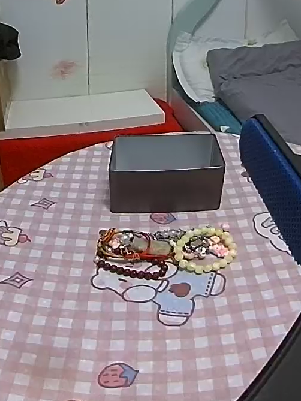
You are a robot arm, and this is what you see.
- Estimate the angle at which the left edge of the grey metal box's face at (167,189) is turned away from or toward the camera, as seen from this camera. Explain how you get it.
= Normal (right, down, forward): (0.02, 0.61, -0.79)
Result: toward the camera by 4°
